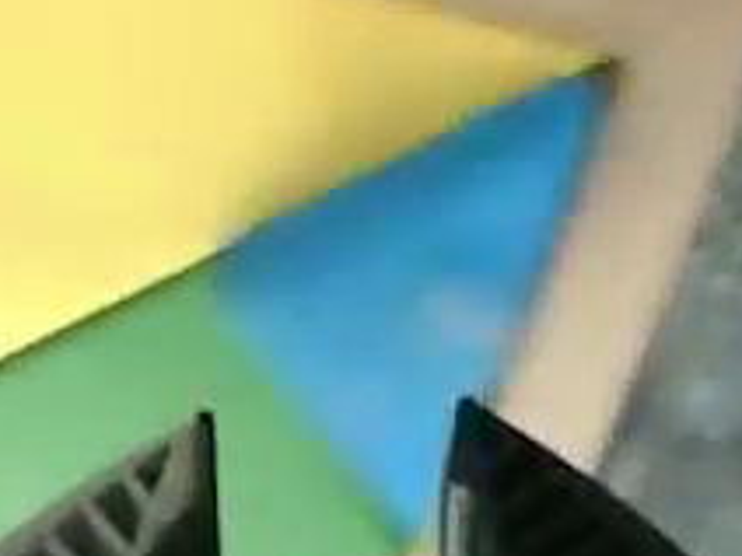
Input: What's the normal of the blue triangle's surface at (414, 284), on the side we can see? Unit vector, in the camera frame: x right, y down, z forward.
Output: [-0.05, 0.45, -0.89]
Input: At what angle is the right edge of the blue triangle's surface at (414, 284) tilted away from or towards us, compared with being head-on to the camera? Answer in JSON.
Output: {"direction": "towards", "degrees": 1}
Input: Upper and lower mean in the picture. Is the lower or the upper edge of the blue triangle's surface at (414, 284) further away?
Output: The lower edge
